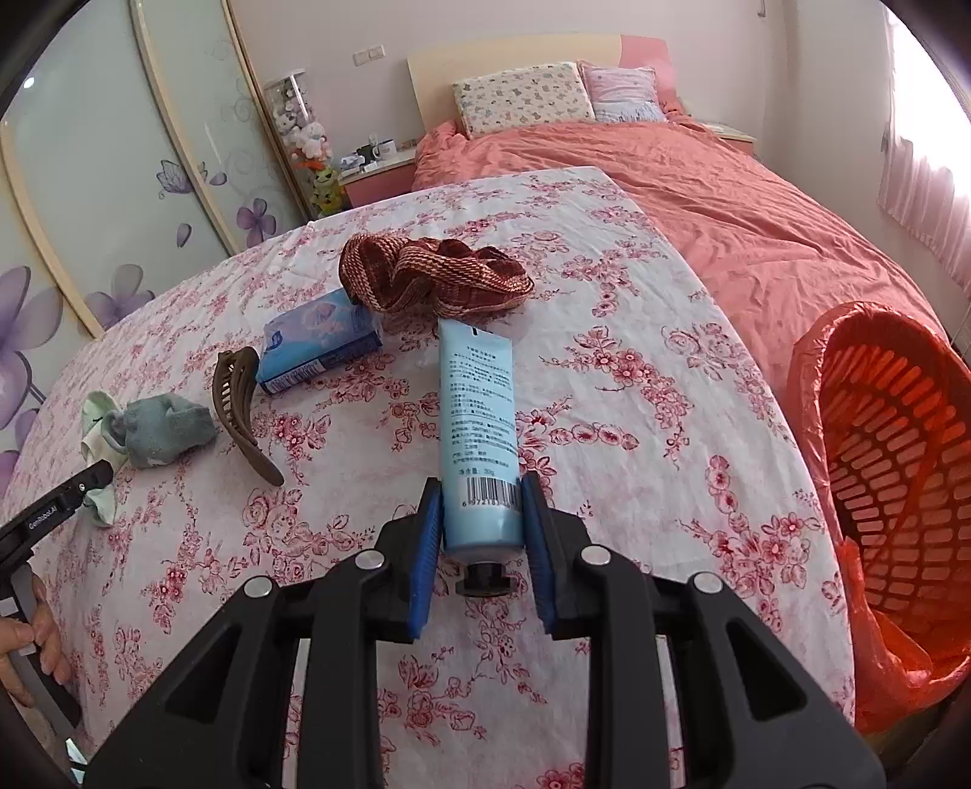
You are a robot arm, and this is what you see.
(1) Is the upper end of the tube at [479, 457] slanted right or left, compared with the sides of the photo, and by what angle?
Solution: left by 4 deg
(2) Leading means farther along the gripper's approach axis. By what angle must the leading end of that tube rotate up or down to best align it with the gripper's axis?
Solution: turn it down by 37 deg
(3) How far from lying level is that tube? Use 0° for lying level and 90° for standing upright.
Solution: 2 deg
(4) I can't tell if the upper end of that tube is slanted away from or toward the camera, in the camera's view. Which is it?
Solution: away
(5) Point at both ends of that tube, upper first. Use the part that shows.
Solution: [471, 317] and [489, 596]
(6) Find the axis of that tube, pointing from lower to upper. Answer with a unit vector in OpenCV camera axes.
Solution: x=-0.06, y=-0.79, z=0.61
